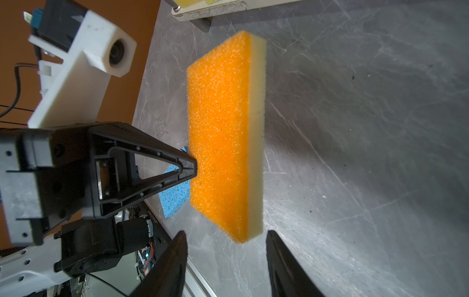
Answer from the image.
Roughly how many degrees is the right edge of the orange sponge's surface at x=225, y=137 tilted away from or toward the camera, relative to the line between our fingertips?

51° toward

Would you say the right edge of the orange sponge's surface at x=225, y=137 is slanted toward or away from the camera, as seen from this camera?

Toward

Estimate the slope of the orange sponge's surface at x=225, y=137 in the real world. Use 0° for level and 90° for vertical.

14°

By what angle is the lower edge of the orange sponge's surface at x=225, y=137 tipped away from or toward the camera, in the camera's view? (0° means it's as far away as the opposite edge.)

3° away

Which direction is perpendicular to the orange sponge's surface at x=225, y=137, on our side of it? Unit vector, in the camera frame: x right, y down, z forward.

(-0.73, 0.07, -0.67)

